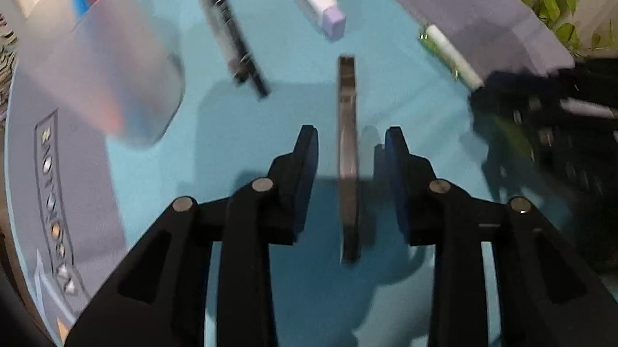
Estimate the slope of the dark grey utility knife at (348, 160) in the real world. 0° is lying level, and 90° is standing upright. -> 1°.
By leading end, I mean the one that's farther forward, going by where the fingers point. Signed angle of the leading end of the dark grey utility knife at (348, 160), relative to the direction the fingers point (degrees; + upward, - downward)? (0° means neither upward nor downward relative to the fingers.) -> 40
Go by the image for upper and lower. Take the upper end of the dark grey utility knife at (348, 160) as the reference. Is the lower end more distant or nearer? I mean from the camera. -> Nearer.
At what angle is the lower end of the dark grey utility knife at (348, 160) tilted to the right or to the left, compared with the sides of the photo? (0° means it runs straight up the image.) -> 2° right.
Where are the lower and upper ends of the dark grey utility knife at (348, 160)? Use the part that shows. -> (351, 263) and (345, 55)
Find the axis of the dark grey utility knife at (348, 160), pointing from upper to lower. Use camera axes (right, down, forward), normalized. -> (-0.03, 0.98, -0.20)
